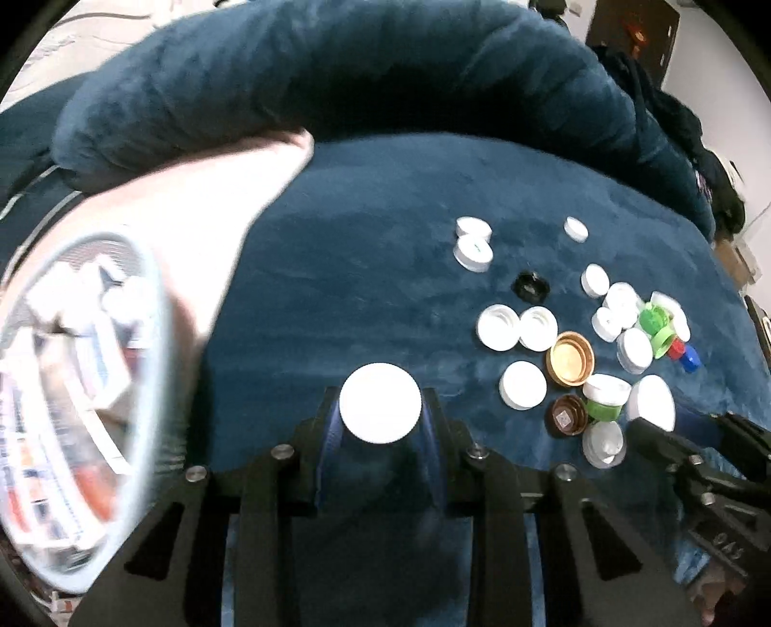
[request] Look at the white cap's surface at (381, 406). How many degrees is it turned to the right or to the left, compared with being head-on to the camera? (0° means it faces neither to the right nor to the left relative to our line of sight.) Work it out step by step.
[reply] Normal (right, down, forward): x=0.07, y=-0.66, z=-0.75
Result: 4 degrees to the right
